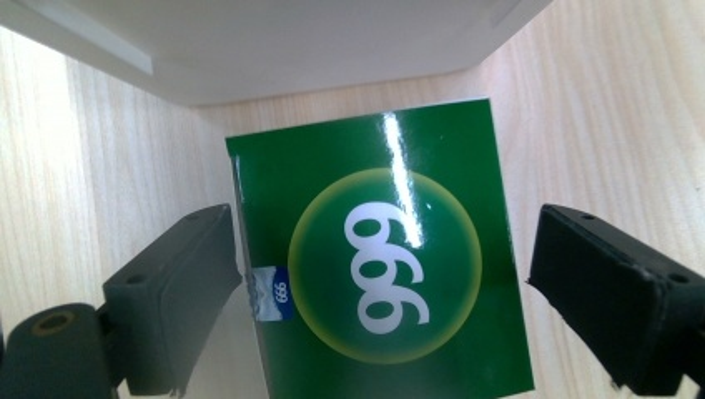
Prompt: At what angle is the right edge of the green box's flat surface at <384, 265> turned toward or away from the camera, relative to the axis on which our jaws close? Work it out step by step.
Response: Normal (right, down, forward): x=0.01, y=0.00, z=-1.00
Line between the fingertips: x=1.00, y=0.01, z=0.01
Result: 0°.

